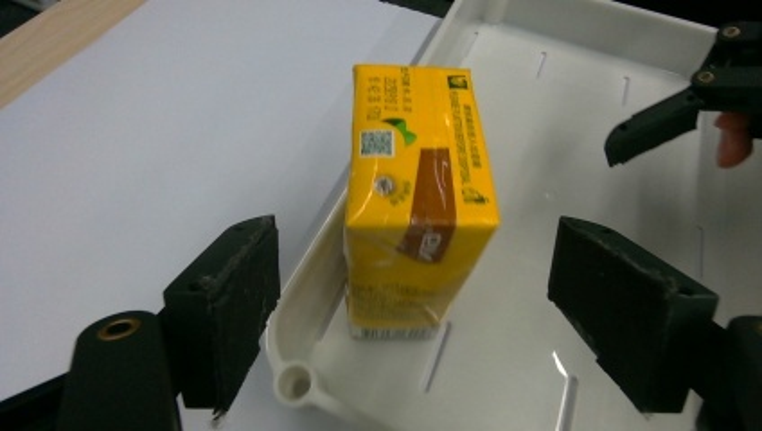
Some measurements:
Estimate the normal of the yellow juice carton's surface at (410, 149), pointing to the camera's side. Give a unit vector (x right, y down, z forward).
[0.04, -0.49, -0.87]
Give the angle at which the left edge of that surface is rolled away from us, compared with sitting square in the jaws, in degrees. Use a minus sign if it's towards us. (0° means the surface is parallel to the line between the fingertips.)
-2
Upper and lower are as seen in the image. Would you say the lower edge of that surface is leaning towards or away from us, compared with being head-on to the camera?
towards
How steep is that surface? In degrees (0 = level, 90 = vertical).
0°
